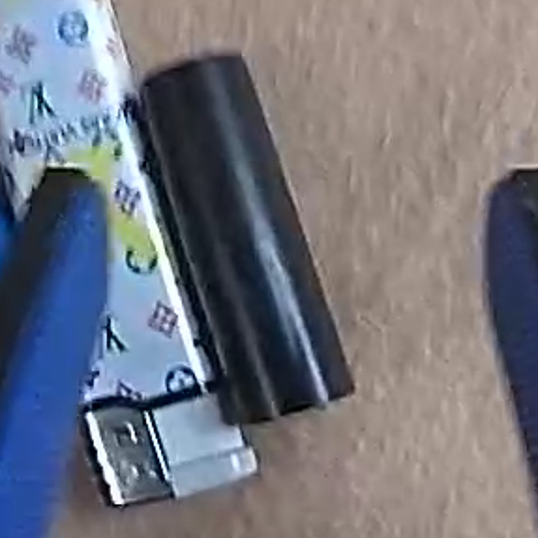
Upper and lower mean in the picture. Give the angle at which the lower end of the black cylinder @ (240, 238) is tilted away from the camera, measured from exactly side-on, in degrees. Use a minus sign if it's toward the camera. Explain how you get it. Ends: lower (299, 417); upper (185, 58)
Axis, upper to lower (right, down, forward): [0.30, 0.95, -0.03]
Result: -4
